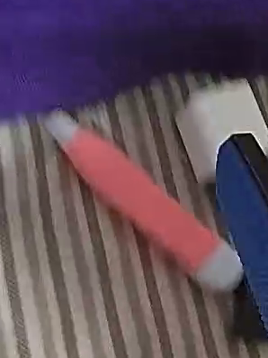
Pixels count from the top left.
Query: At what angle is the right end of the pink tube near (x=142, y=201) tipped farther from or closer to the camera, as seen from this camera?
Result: Closer by 1°.
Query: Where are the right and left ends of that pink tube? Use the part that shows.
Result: (x=238, y=284) and (x=48, y=115)
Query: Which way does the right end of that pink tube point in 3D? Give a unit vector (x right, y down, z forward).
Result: [0.74, 0.67, -0.05]
